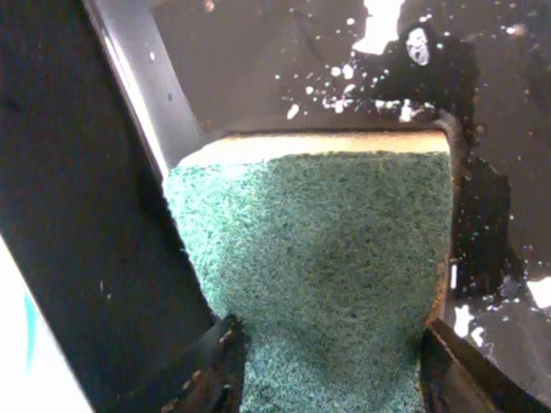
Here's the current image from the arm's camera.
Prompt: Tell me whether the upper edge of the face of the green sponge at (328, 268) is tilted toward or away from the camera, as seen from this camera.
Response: Toward.

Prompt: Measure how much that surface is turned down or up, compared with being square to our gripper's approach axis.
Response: Up by 6 degrees.

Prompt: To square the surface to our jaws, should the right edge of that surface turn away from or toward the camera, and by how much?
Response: Turn it away from the camera by 5 degrees.

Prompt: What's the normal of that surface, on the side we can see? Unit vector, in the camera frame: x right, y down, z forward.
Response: [-0.22, 0.34, -0.91]

